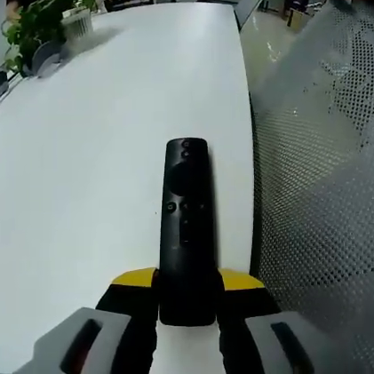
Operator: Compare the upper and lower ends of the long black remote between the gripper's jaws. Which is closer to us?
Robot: lower
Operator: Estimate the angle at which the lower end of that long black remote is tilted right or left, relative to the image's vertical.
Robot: right by 1 deg
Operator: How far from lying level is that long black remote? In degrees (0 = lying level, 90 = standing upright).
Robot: 1 deg
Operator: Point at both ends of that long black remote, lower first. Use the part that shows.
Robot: (188,325) and (186,138)
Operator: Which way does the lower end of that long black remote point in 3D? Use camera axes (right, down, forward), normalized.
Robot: x=0.01, y=0.90, z=-0.44
